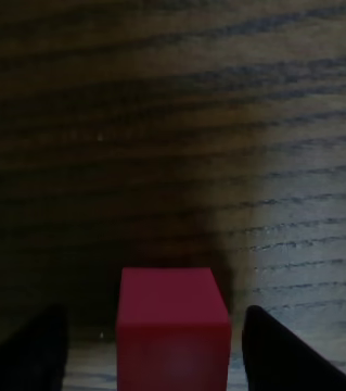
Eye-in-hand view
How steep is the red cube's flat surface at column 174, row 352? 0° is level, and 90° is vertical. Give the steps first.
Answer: Normal (right, down, forward): (0.08, 0.17, -0.98)
Up: (0.09, 0.26, -0.96)
Result: 5 degrees
